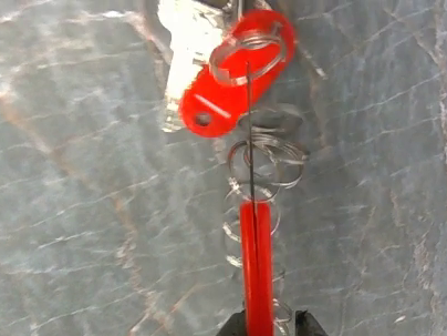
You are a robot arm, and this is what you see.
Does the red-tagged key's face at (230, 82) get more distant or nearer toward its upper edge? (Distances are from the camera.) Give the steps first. Normal (right, down, forward): (0.05, 0.50, -0.87)
Result: nearer
